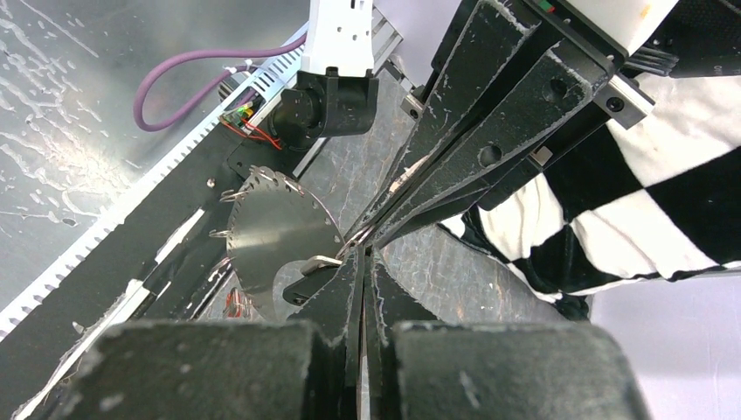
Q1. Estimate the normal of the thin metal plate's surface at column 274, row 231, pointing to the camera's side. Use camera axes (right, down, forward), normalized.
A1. x=-0.46, y=0.16, z=-0.87

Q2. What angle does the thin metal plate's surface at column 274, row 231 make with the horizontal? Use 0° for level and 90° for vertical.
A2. 67 deg.

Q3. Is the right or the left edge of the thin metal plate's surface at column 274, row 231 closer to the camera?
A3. The right edge.

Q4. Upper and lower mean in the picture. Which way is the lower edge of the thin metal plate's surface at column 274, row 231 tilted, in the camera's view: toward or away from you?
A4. Away from me.

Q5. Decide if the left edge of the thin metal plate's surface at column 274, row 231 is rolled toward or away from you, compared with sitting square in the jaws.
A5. Away from me.

